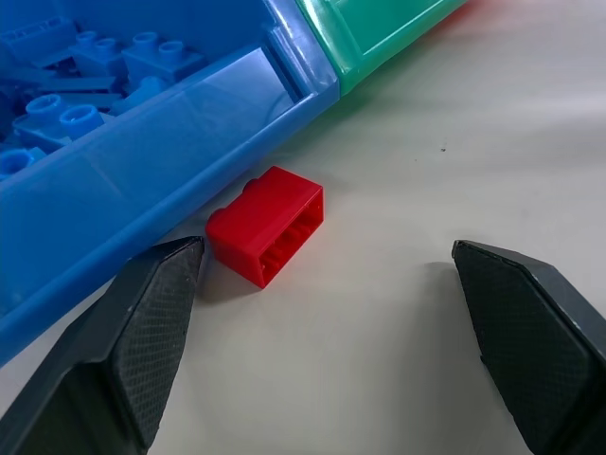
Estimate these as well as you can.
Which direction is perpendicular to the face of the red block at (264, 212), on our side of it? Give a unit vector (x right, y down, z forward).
x=-0.08, y=-0.65, z=-0.76
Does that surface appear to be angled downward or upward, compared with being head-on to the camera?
Up.
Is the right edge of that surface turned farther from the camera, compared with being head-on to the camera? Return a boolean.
False
